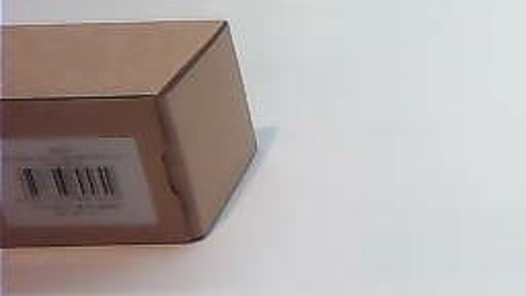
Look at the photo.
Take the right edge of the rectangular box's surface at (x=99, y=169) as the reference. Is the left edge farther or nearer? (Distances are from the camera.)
farther

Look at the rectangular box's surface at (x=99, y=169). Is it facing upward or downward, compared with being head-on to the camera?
downward

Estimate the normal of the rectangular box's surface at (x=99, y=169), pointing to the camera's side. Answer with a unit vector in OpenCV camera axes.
[-0.33, 0.53, -0.78]

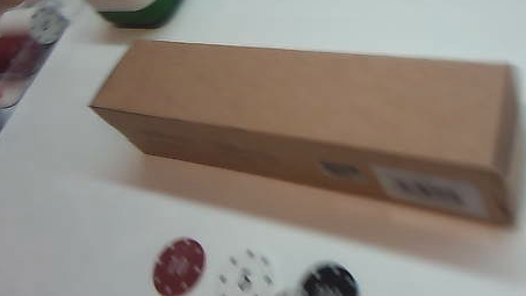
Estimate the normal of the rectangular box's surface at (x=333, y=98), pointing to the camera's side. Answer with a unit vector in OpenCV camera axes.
[-0.44, -0.48, -0.76]

